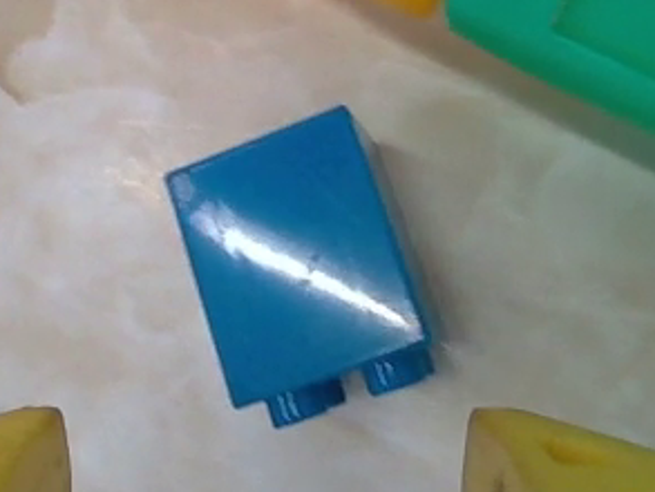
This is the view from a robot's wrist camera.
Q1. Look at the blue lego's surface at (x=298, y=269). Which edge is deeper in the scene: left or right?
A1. left

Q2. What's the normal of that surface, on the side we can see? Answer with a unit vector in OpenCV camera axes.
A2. [-0.19, -0.09, -0.98]

